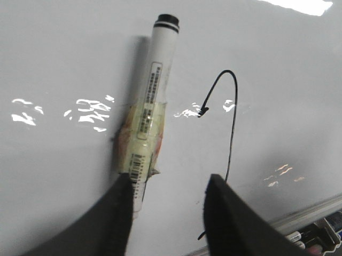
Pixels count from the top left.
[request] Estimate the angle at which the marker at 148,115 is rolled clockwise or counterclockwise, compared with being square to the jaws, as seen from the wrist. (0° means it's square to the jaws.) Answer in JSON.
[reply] {"direction": "clockwise", "degrees": 9}
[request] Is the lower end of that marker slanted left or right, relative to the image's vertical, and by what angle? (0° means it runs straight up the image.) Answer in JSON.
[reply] {"direction": "left", "degrees": 10}
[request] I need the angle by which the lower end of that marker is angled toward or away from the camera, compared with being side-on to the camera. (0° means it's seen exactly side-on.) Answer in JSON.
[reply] {"direction": "toward", "degrees": 4}
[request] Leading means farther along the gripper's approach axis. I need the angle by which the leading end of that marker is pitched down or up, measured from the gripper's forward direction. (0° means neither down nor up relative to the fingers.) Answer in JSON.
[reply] {"direction": "up", "degrees": 66}
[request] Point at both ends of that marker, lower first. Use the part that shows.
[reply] 129,217 and 166,13
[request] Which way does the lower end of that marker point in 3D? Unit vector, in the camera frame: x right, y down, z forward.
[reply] [-0.17, 0.99, -0.03]
